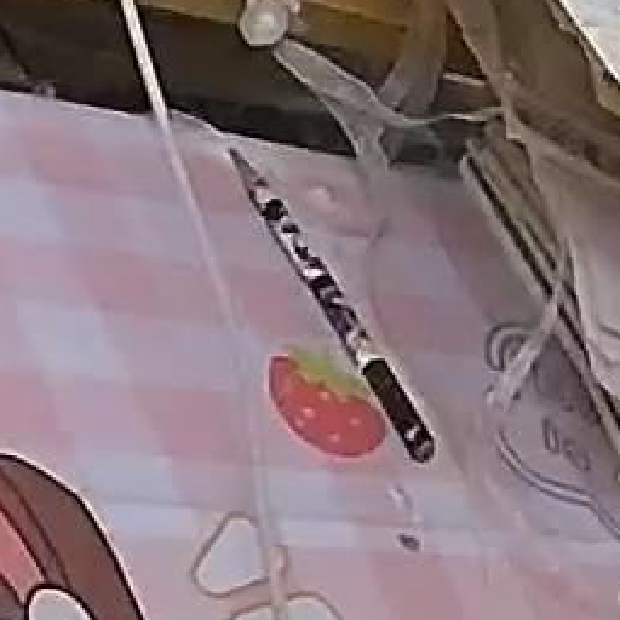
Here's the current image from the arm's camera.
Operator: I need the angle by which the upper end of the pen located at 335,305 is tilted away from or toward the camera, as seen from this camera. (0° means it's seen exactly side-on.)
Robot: away by 35 degrees
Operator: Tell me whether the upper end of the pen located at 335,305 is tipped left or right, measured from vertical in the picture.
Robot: left
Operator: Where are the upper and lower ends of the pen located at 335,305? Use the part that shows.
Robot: 234,153 and 430,461
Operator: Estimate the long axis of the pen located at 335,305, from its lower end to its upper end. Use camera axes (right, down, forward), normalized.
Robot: x=-0.46, y=-0.67, z=0.58
